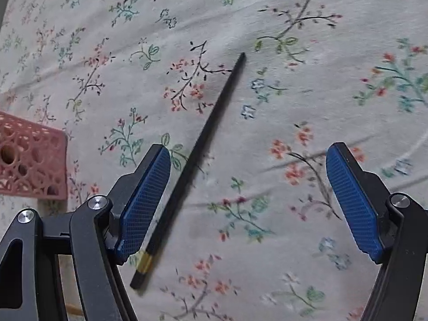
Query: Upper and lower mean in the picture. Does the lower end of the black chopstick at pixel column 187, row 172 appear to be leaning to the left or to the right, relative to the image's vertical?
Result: to the left
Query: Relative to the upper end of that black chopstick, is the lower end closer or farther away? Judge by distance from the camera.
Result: farther away
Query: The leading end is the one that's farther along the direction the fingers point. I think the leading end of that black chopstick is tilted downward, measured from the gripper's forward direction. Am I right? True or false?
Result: false
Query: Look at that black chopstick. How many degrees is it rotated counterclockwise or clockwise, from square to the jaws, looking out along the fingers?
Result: 27 degrees clockwise
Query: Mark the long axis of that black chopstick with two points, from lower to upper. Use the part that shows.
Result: column 134, row 289 and column 244, row 53
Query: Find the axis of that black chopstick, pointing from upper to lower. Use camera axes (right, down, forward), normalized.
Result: (-0.42, 0.89, 0.16)
